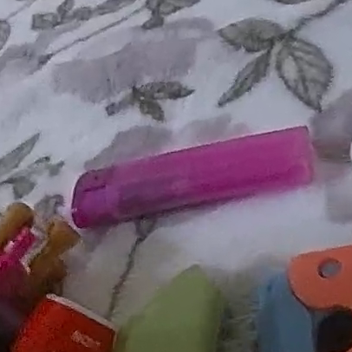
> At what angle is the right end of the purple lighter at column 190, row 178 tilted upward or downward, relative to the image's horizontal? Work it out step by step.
Ends: right column 315, row 155; left column 68, row 207
Result: 12° up
